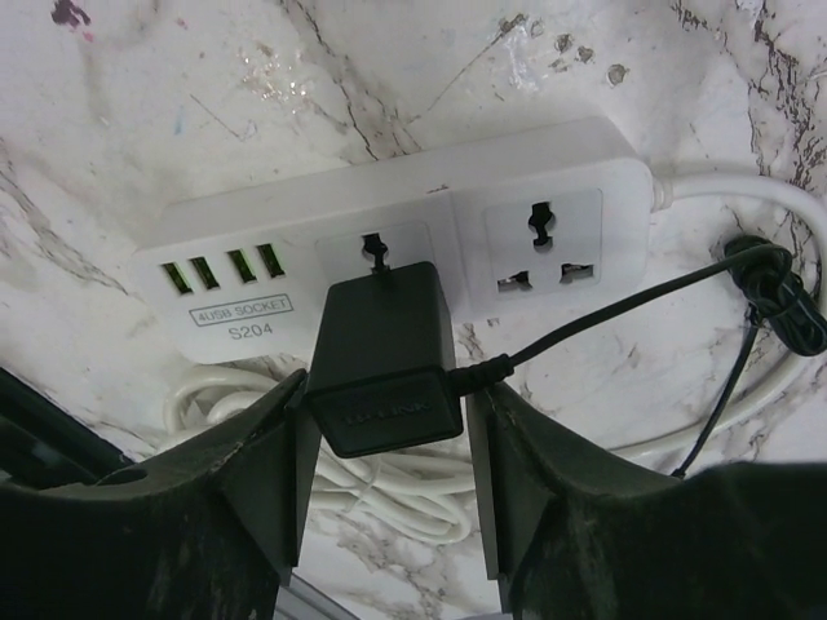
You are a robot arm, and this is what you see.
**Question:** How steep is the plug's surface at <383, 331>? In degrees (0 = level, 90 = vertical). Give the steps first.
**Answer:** Normal (right, down, forward): [-0.25, -0.79, -0.56]
Up: [0.00, 0.63, -0.77]
Result: 86 degrees

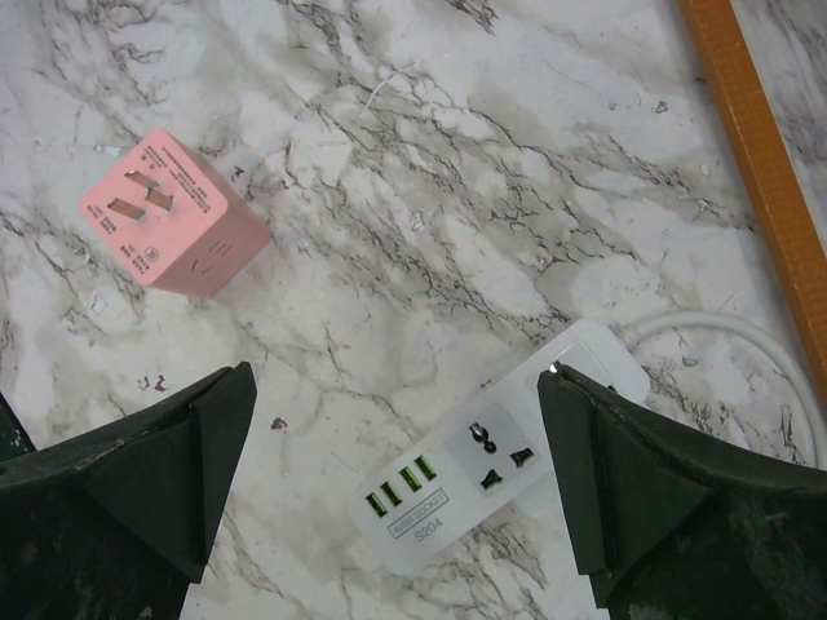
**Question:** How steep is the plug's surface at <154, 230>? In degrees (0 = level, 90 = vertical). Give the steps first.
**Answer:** Normal (right, down, forward): [-0.11, -0.10, -0.99]
Up: [-0.15, -0.06, -0.99]
Result: 4 degrees

